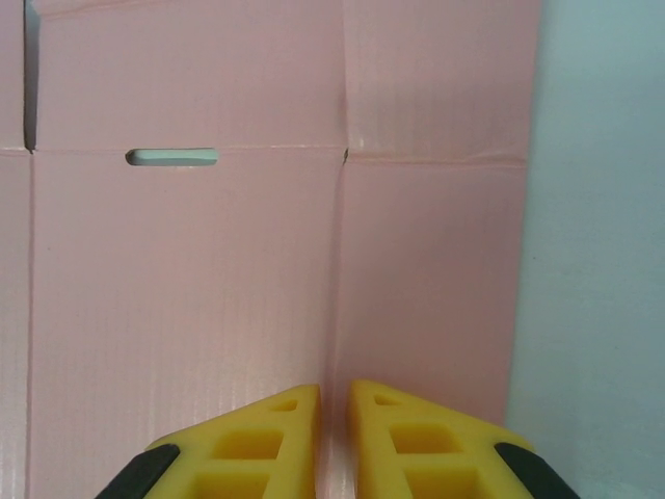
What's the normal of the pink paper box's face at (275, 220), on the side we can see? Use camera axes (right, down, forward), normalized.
(-0.32, 0.03, -0.95)
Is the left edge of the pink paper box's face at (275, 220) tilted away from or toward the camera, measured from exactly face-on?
Away.
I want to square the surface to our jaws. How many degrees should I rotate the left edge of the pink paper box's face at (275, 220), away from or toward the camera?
Turn it toward the camera by 18 degrees.
